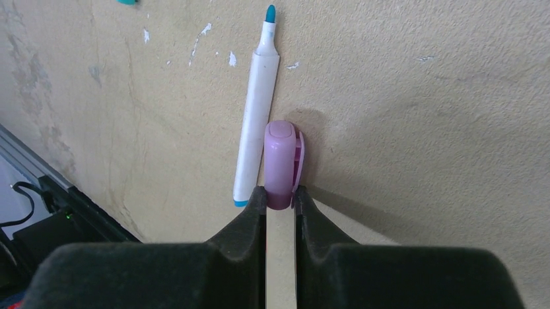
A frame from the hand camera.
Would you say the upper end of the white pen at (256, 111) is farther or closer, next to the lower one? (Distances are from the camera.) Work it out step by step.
Ends: upper (273, 5); lower (241, 206)
Axis, lower to upper (right, down, forward): x=0.18, y=-0.83, z=-0.53
Result: Closer.
